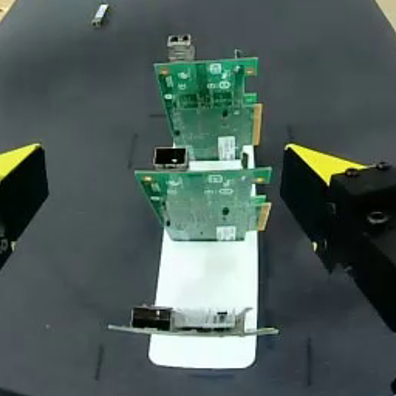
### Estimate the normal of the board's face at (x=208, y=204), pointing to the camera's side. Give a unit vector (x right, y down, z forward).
x=-0.03, y=0.92, z=-0.38

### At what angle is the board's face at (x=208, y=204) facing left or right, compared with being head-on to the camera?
2° left

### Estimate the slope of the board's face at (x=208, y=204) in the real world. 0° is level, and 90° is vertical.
90°

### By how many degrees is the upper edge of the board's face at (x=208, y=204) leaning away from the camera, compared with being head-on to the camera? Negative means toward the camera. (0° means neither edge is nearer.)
-69

